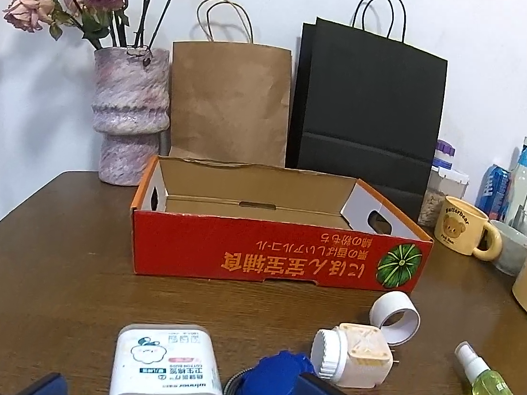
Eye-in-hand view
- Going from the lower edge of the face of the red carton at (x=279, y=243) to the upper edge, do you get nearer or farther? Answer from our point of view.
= Nearer.
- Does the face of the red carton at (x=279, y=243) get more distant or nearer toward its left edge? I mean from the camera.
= Nearer.
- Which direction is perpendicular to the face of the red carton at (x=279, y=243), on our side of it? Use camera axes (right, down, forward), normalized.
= (0.17, 0.39, -0.90)
